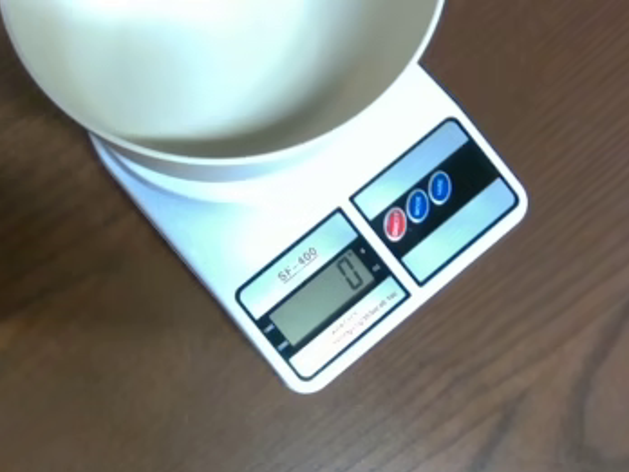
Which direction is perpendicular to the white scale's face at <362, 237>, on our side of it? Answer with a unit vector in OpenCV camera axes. x=0.22, y=-0.20, z=-0.96
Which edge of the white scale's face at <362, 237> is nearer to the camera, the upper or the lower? Lower.
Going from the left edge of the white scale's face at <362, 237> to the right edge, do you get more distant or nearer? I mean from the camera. More distant.
